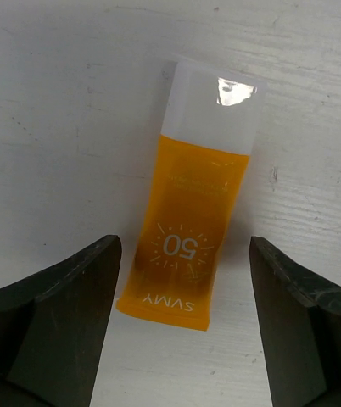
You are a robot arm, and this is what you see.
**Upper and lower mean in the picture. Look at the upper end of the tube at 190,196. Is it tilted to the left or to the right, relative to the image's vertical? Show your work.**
Ends: upper 223,67; lower 158,322
Result: To the right

